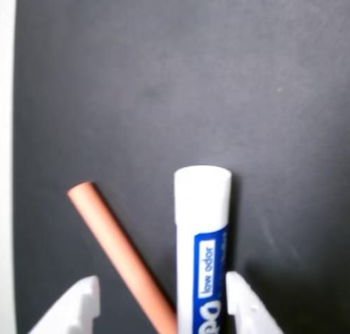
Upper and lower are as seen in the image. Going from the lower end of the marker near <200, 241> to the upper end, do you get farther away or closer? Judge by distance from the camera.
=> Closer
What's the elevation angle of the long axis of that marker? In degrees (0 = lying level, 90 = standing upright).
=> 0 degrees
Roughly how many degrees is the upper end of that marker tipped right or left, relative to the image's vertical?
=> 1 degree left
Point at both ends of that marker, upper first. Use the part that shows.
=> <199, 165> and <201, 333>
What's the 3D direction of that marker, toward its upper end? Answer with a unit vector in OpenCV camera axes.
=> x=-0.04, y=-0.97, z=-0.23
